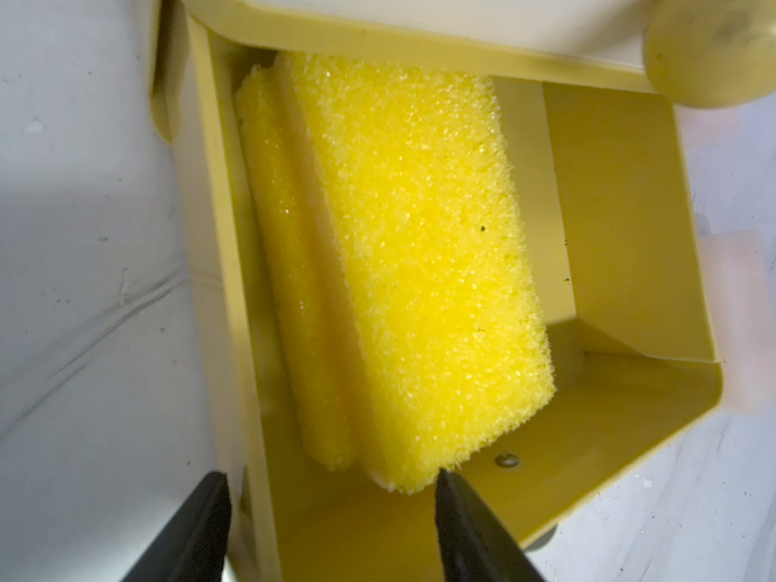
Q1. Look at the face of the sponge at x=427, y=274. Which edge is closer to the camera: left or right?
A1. Left

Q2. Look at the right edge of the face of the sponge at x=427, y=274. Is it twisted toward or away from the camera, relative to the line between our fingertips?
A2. Away

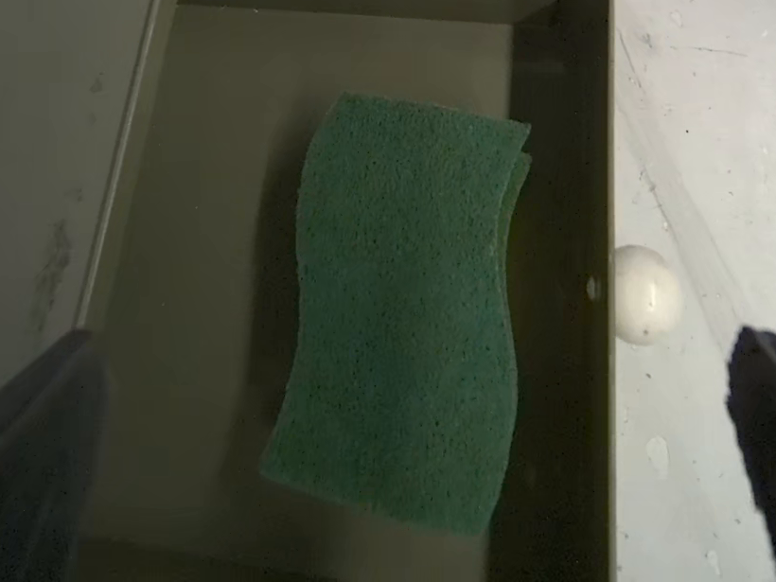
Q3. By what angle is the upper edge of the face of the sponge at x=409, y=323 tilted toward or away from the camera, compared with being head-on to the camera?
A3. Toward by 5 degrees

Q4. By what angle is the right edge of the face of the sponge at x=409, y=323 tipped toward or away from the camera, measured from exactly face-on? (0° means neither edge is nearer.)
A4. Toward by 8 degrees

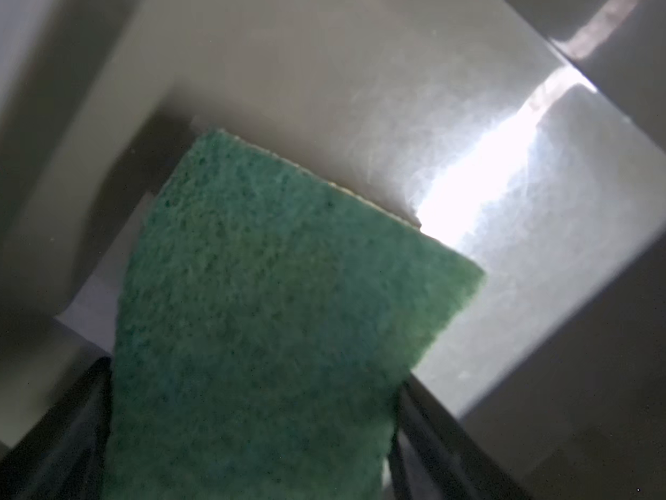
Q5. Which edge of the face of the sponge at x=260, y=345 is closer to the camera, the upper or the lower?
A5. Upper

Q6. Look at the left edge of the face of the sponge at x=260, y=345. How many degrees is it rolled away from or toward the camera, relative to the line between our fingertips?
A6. Away by 1 degree

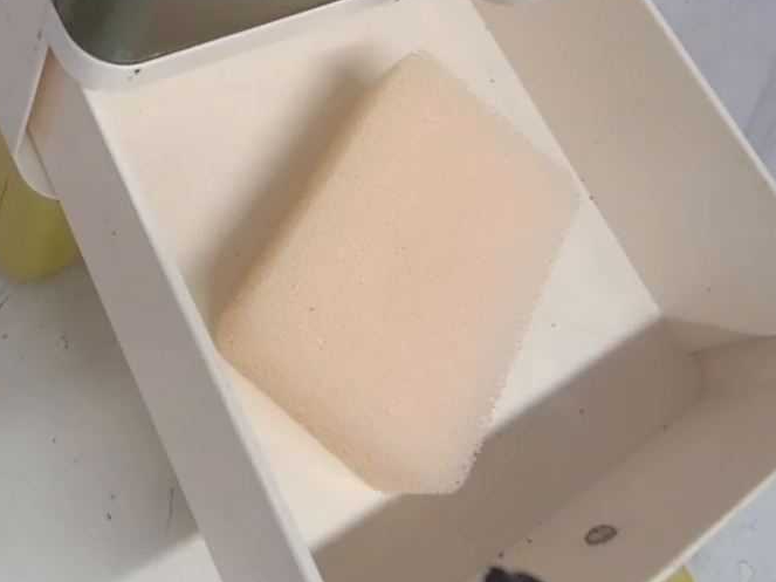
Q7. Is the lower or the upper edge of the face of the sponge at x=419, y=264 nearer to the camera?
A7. Lower

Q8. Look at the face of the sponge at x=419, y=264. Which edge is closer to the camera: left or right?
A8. Left

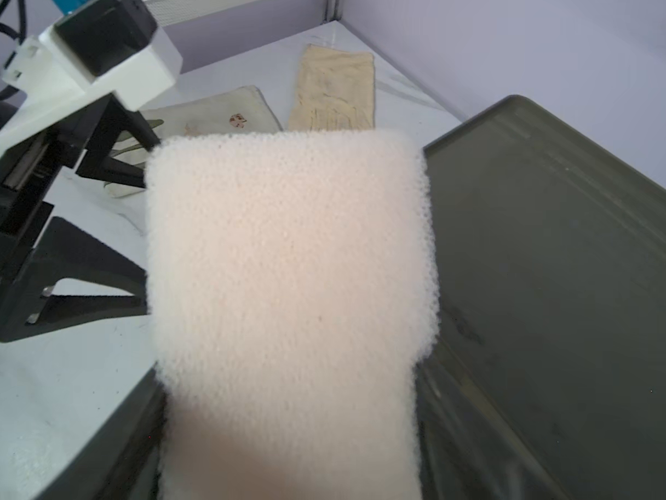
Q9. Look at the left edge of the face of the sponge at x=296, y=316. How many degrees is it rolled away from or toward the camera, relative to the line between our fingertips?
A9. Toward by 5 degrees

